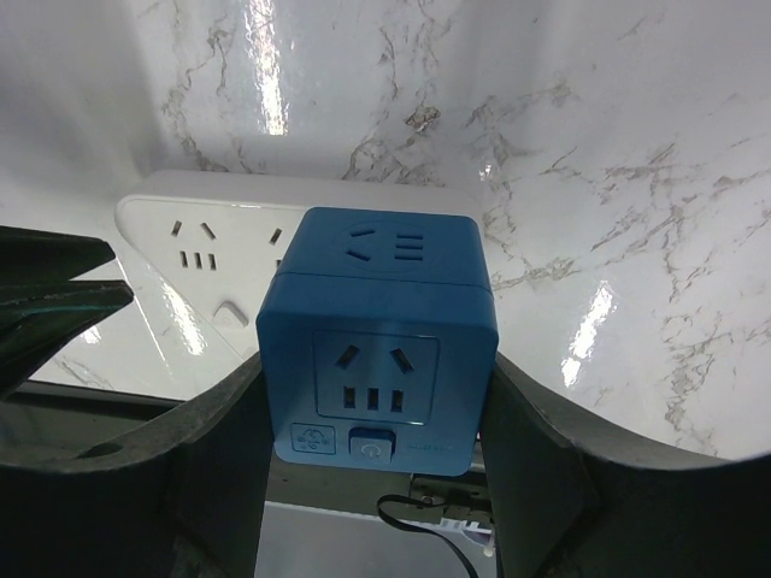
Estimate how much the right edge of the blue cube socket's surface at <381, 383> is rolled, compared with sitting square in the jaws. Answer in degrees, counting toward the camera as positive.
4
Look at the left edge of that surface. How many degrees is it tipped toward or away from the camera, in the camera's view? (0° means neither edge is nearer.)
5° away.
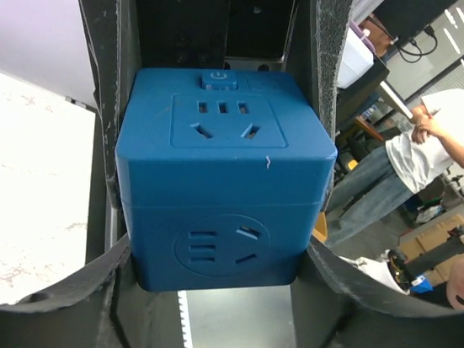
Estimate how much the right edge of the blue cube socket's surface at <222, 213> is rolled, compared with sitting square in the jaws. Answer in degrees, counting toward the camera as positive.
-7
